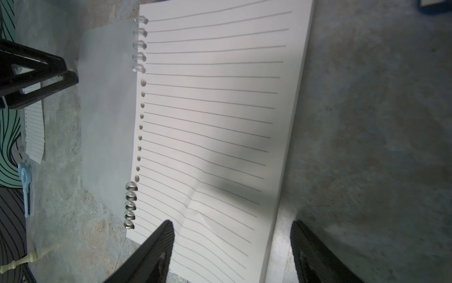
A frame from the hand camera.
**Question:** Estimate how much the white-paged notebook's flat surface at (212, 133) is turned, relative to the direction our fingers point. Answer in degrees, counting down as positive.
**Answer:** -23

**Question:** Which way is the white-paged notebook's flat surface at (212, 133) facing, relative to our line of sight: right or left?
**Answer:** left

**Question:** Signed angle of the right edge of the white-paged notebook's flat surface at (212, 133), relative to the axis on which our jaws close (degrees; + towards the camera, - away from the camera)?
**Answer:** 28

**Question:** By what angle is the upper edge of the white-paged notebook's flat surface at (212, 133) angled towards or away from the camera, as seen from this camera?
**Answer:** towards by 2 deg

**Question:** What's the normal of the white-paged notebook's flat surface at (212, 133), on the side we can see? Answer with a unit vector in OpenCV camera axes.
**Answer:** x=-0.49, y=0.07, z=-0.87

